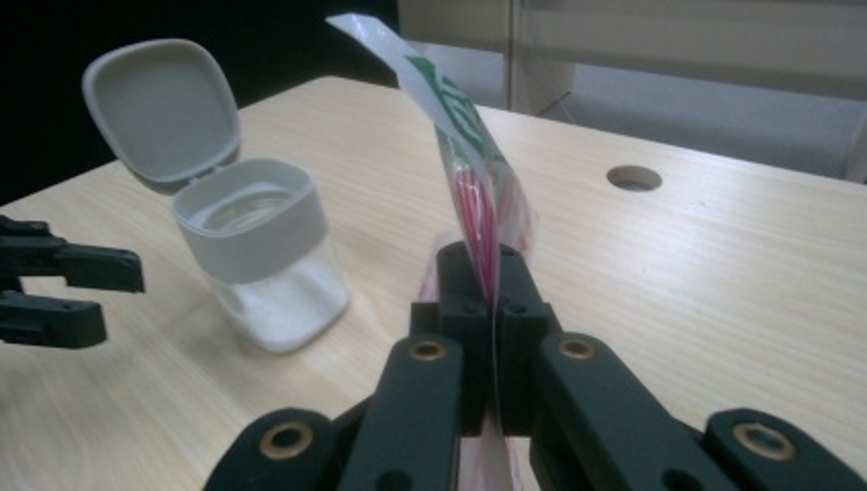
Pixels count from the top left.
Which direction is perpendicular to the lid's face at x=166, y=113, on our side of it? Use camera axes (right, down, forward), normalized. (0.78, 0.33, -0.53)
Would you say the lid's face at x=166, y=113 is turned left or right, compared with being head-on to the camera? right
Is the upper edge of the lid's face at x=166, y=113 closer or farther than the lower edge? closer
